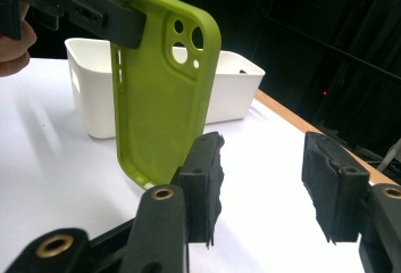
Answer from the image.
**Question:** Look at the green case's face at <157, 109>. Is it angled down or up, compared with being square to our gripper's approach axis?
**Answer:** Down

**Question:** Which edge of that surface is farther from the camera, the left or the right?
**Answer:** Left

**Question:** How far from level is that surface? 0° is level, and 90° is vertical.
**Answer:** 88 degrees

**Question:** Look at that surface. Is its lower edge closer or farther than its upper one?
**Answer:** Farther

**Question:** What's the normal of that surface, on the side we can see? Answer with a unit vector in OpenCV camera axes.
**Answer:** x=-0.59, y=0.39, z=-0.70

